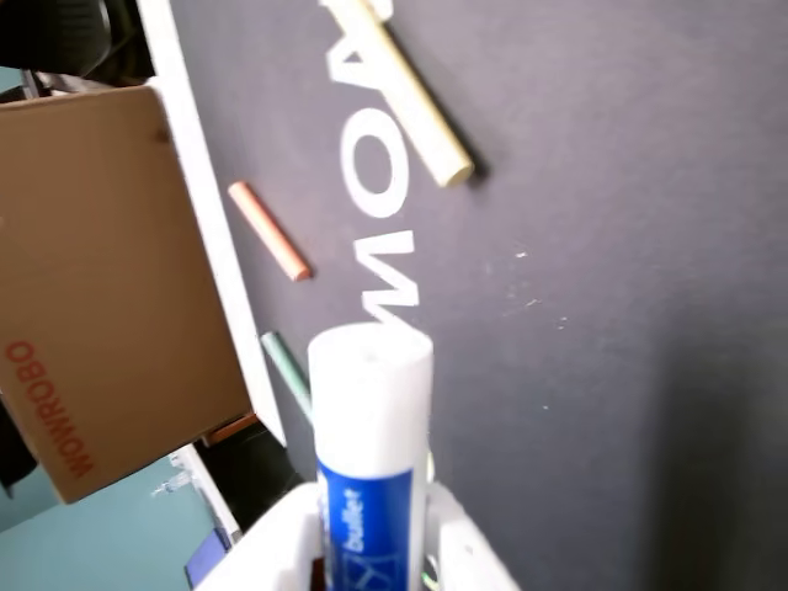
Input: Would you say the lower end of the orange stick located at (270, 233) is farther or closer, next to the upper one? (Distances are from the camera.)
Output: closer
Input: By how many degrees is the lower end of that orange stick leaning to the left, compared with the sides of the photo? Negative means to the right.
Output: -36
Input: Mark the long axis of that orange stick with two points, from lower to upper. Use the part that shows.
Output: (304, 280) and (233, 183)
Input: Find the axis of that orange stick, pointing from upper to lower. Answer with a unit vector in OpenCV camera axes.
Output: (0.58, 0.70, -0.41)
